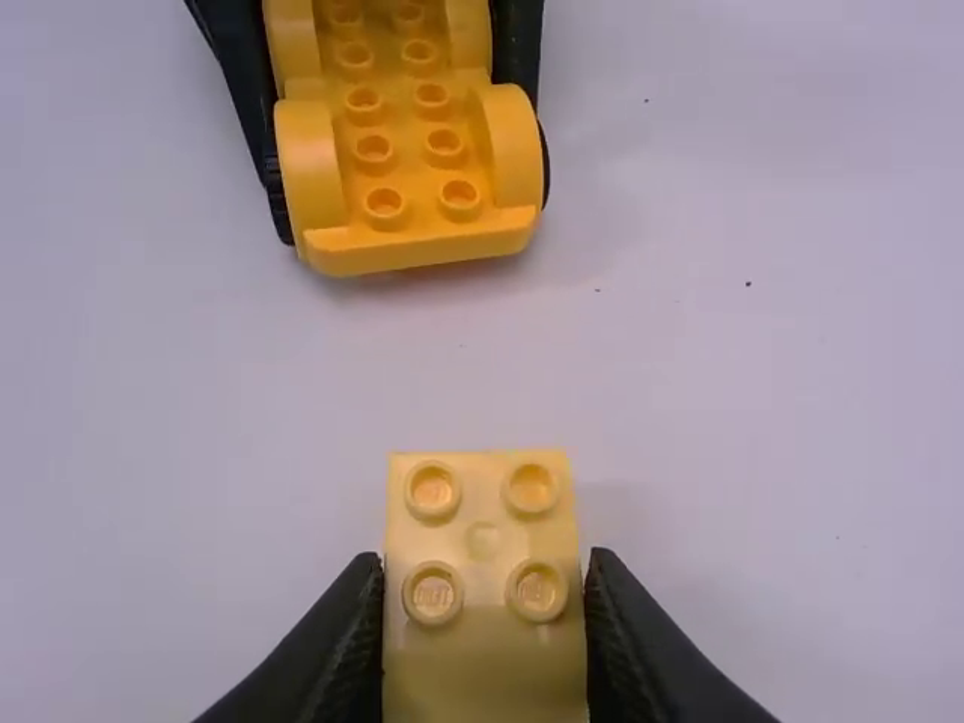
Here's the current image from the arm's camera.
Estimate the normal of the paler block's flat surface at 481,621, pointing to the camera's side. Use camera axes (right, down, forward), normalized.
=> x=0.06, y=-0.41, z=-0.91
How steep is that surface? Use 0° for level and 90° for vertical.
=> 5 deg
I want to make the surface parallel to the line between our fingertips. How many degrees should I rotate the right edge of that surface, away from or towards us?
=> turn it towards us by 4 deg
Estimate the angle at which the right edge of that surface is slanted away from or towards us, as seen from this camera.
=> away by 3 deg
